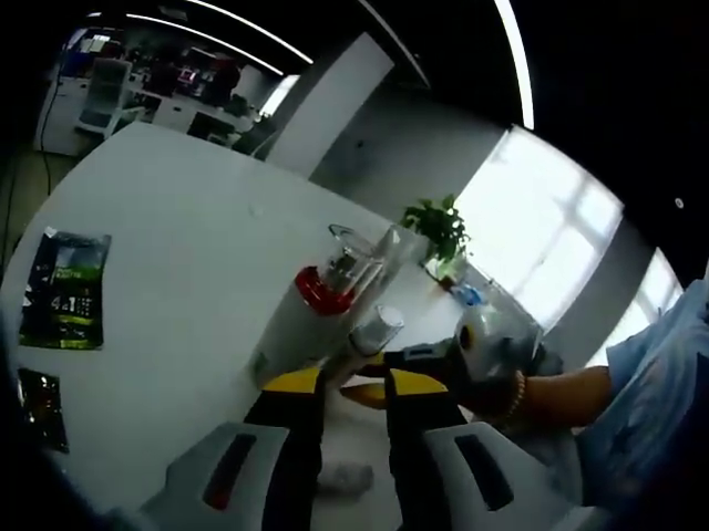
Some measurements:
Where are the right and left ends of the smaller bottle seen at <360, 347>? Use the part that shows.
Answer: <396, 310> and <323, 383>
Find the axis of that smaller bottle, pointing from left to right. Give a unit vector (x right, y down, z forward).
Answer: (0.57, -0.75, -0.34)
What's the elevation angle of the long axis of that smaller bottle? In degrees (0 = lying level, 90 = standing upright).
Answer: 89°
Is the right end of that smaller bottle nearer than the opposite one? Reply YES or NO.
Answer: YES
